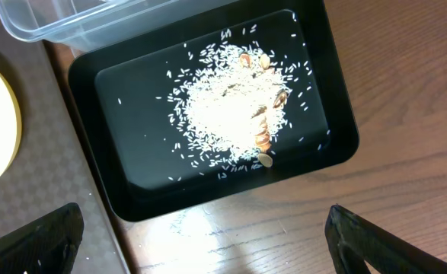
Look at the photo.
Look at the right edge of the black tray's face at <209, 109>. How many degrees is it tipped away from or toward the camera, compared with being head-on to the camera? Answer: 0 degrees
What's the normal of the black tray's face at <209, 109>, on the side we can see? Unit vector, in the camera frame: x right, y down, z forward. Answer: [0.05, 0.09, -0.99]
